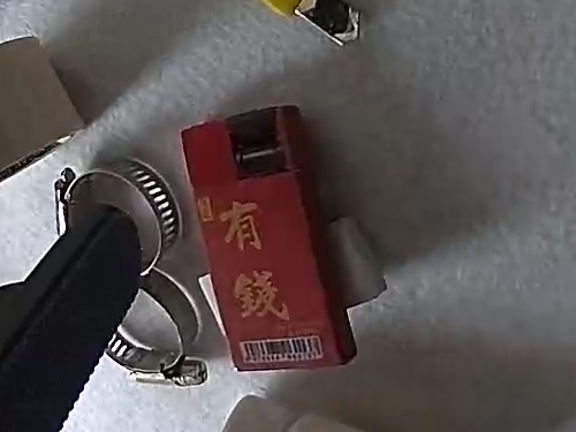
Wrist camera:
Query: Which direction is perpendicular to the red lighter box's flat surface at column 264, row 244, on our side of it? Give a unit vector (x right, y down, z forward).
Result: [-0.43, 0.15, -0.89]
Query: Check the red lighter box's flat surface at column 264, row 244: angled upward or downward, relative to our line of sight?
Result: downward
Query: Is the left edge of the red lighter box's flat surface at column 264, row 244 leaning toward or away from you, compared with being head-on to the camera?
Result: away from me
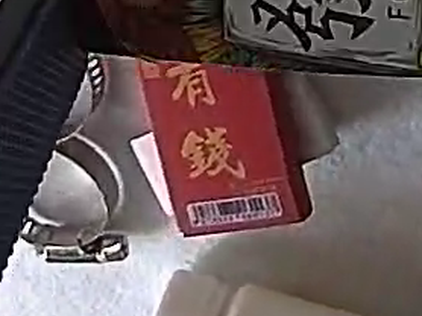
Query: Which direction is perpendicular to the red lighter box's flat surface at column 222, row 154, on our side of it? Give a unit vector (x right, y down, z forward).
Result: [-0.25, 0.29, -0.93]
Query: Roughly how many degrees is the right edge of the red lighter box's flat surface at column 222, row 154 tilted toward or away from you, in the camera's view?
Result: toward me by 14°
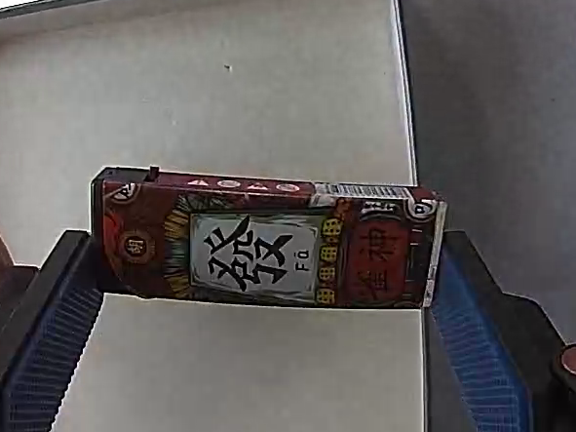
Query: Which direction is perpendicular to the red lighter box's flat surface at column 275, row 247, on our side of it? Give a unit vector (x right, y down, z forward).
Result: [0.01, 0.34, -0.94]
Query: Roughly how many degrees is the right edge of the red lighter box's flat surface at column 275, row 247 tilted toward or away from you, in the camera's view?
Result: toward me by 1°
